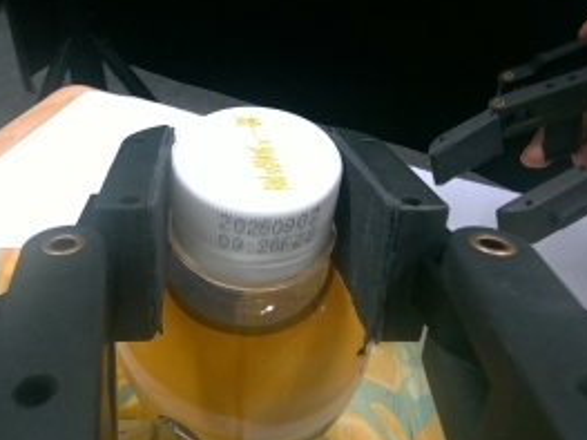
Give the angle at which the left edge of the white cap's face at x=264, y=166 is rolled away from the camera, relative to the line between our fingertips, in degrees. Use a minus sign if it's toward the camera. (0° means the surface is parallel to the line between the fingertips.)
0
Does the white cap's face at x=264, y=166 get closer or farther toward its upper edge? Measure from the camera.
farther
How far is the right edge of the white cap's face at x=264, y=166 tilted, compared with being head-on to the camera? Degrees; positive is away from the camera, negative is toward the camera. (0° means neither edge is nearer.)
7
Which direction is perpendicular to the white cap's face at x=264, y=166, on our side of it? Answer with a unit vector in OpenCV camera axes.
x=0.11, y=-0.71, z=-0.70
